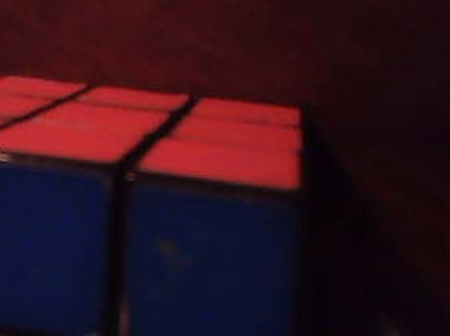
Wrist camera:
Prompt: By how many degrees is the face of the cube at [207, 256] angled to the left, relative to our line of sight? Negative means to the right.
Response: 7

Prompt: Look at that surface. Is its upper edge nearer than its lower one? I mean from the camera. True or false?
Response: True

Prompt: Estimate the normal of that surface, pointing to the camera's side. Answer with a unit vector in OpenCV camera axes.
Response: x=-0.09, y=0.23, z=-0.97

